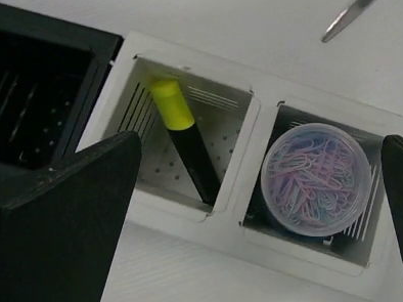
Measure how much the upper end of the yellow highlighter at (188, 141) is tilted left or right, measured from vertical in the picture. 24 degrees left
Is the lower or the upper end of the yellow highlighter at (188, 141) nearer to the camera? upper
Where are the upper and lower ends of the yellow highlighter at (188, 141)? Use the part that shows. (160, 80) and (216, 203)
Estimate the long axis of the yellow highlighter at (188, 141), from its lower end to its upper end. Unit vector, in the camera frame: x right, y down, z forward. (-0.36, -0.79, -0.49)
